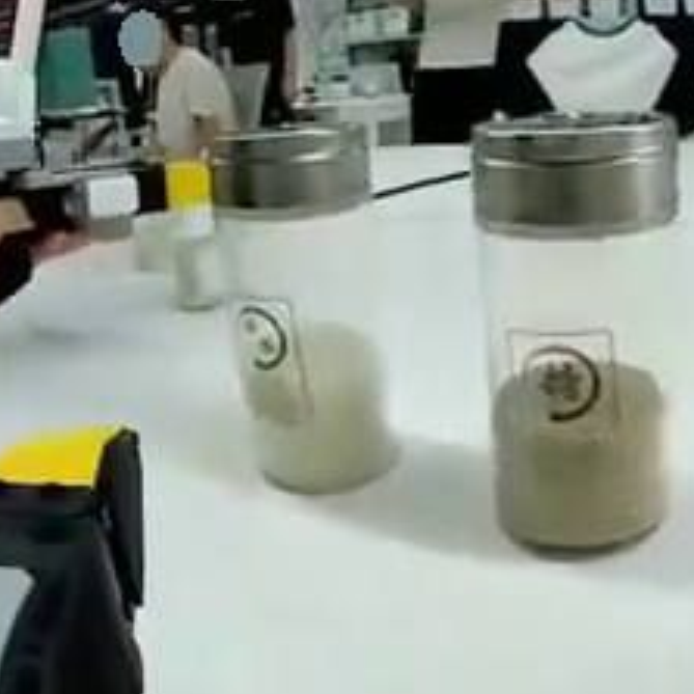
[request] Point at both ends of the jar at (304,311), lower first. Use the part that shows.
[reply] (334,492) and (285,127)
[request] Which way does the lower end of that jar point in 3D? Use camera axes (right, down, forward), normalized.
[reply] [0.11, 0.93, 0.36]
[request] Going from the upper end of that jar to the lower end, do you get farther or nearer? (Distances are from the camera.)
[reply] Farther
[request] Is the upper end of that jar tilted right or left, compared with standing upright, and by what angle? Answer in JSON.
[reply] {"direction": "right", "degrees": 1}
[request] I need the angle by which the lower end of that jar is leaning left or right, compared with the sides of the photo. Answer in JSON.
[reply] {"direction": "right", "degrees": 8}
